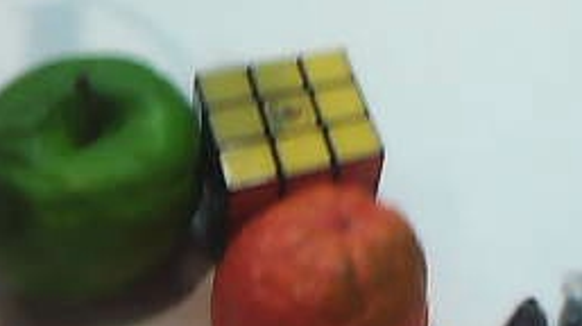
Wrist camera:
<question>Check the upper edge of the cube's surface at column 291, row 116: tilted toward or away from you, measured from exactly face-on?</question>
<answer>away</answer>
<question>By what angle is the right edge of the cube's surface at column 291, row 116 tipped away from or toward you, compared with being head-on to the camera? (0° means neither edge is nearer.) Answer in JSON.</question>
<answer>{"direction": "away", "degrees": 4}</answer>
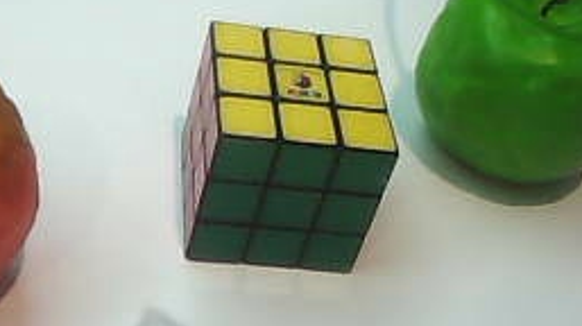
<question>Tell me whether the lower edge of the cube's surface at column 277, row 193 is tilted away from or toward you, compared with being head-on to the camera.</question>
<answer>away</answer>
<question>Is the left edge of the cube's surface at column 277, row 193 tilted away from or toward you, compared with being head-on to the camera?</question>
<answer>toward</answer>
